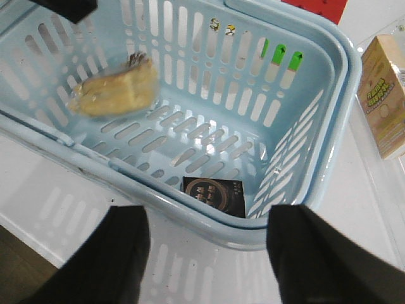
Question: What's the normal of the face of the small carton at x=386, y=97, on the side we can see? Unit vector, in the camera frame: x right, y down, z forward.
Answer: [-0.99, 0.03, -0.11]

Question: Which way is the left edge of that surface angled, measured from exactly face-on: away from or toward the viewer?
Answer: away

